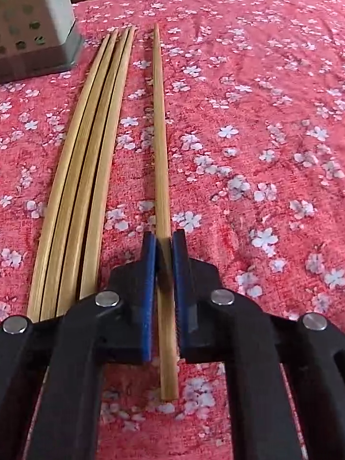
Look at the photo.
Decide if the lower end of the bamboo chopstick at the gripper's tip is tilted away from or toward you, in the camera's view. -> Toward.
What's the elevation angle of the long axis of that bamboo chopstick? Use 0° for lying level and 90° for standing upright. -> 0 deg.
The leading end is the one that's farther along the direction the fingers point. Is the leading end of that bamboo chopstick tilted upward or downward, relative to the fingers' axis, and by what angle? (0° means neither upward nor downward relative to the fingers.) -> Up by 38 deg.
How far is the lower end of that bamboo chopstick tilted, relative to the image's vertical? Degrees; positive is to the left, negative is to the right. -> -2
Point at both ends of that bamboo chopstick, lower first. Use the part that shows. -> <170, 400> and <156, 24>
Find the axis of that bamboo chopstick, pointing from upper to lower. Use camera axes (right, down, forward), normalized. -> x=0.05, y=0.91, z=-0.42
